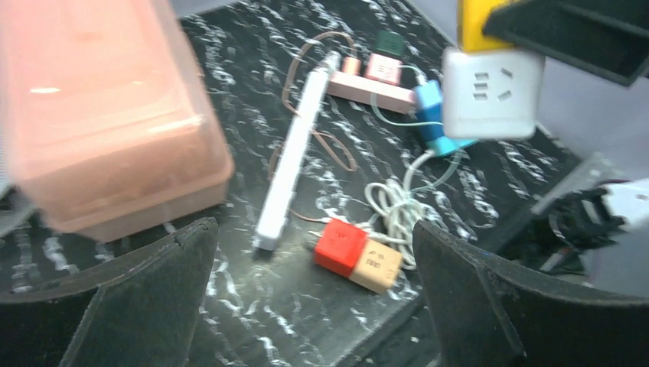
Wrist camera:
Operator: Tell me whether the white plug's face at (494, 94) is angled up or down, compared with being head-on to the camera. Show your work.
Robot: Normal (right, down, forward): (-0.24, 0.44, -0.86)
Result: Down.
